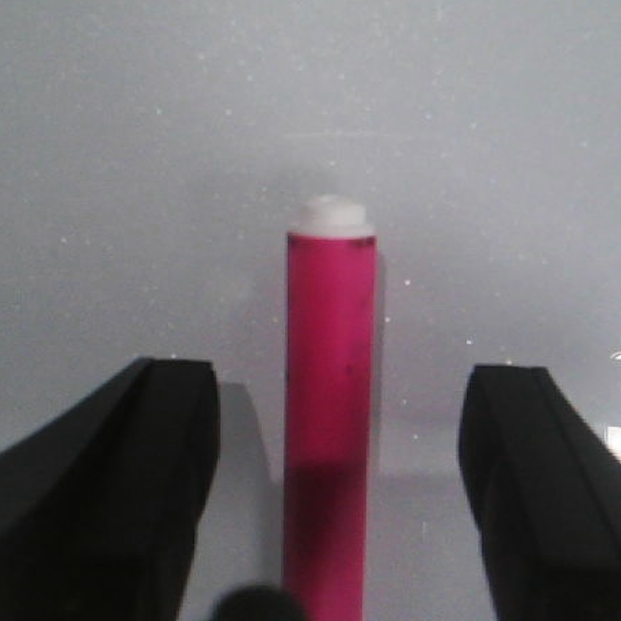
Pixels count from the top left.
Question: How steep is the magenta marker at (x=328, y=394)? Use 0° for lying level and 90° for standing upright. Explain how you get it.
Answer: Ends: upper (x=330, y=196); lower (x=324, y=620)
Axis, lower to upper (right, down, forward): [0.01, -0.96, -0.27]
Up: [-0.13, 0.20, -0.97]
Result: 4°

